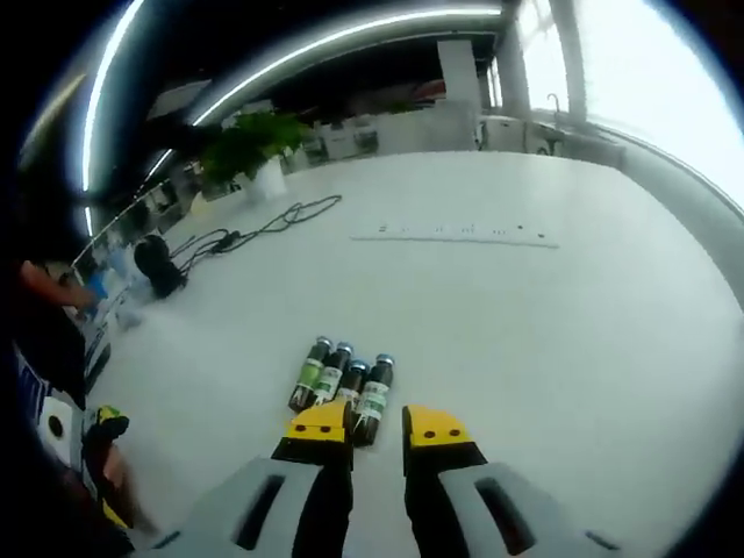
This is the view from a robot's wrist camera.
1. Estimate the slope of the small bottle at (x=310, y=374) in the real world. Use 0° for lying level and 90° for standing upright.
1°
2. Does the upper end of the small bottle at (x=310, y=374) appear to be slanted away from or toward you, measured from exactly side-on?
away
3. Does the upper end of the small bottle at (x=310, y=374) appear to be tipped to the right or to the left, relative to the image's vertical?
right
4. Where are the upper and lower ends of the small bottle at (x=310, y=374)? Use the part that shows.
(x=325, y=337) and (x=295, y=411)
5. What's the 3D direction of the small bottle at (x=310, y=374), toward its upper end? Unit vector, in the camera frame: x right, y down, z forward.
(0.25, -0.66, 0.71)
